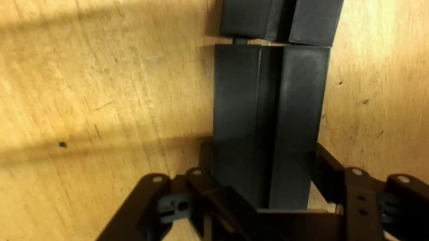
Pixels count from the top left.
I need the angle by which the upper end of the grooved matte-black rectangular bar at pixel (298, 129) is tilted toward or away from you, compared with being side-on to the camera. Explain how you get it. Ends: upper (308, 46); lower (287, 212)
Axis, lower to upper (right, down, forward): (0.02, -0.96, -0.28)
Result: Toward me by 19°
